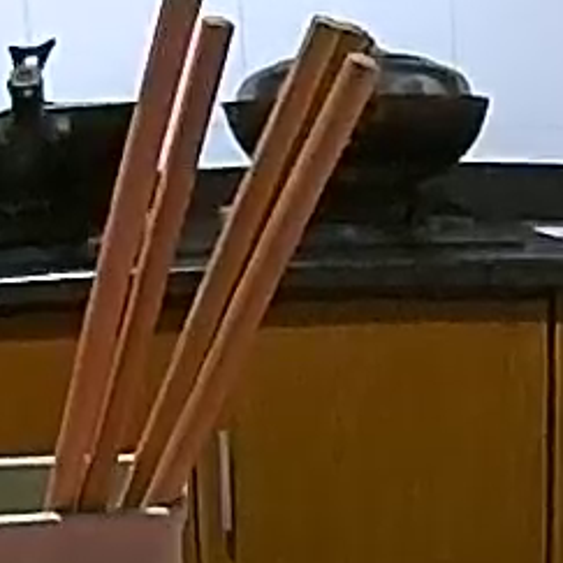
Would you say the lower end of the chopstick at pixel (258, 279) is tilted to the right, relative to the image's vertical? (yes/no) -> No.
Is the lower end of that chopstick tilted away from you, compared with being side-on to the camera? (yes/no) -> Yes.
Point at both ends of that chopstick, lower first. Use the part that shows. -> (154, 510) and (365, 51)
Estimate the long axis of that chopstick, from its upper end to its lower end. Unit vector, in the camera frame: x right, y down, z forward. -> x=-0.39, y=0.85, z=0.36
